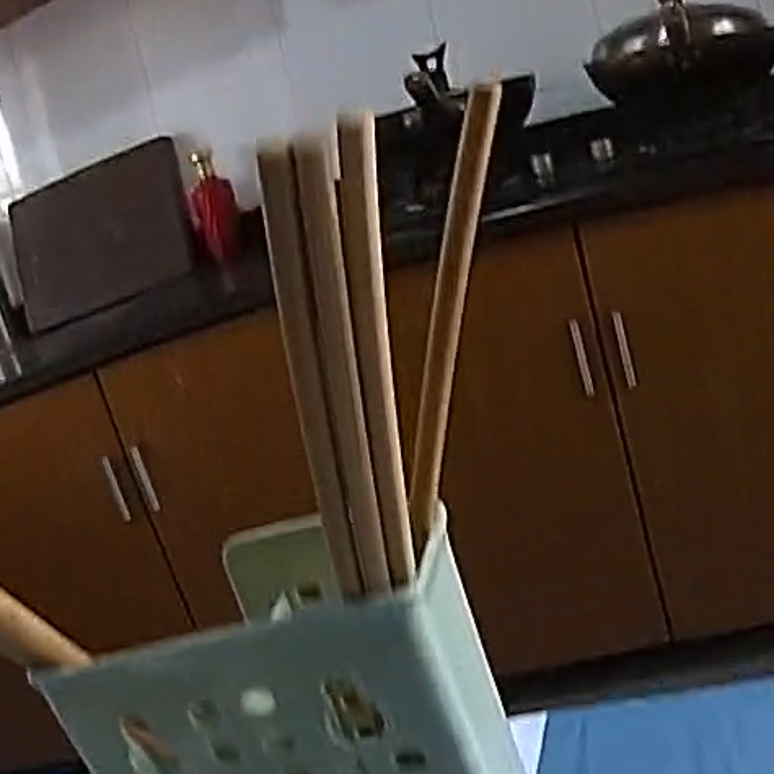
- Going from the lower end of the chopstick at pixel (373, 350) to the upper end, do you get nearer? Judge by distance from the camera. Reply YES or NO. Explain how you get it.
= Ends: upper (354, 113); lower (404, 588)
Axis, lower to upper (right, down, forward): x=-0.09, y=-0.78, z=-0.62
Result: YES
